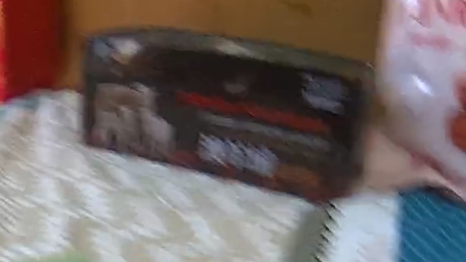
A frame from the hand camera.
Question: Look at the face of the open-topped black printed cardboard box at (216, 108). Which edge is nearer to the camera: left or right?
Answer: Right.

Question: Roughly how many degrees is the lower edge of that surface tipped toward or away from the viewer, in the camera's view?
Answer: 9° away.

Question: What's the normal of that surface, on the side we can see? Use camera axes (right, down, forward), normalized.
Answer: x=-0.31, y=0.19, z=-0.93

